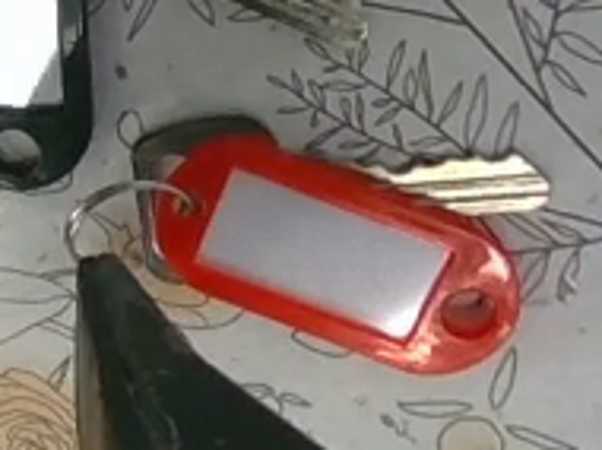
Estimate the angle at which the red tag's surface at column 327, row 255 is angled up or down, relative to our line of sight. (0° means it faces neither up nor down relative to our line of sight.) down by 20°
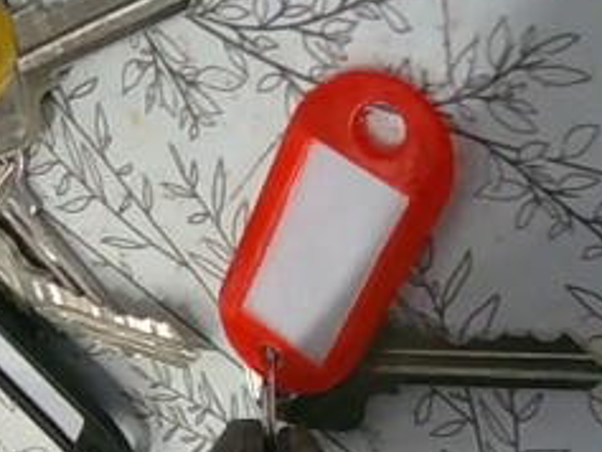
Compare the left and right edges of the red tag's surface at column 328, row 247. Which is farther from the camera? left
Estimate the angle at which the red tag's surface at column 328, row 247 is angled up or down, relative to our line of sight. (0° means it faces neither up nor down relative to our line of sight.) down by 21°
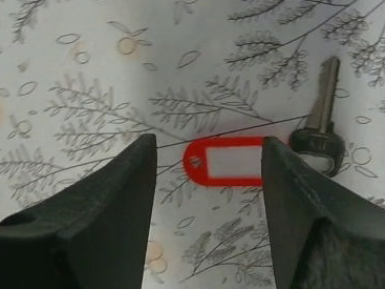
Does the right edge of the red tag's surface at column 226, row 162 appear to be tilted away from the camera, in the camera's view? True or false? false
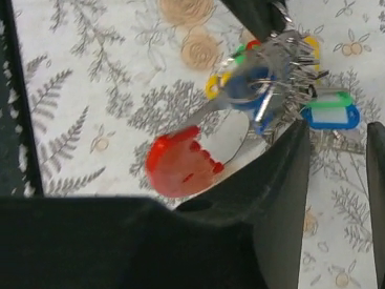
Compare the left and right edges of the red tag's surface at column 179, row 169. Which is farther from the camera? right
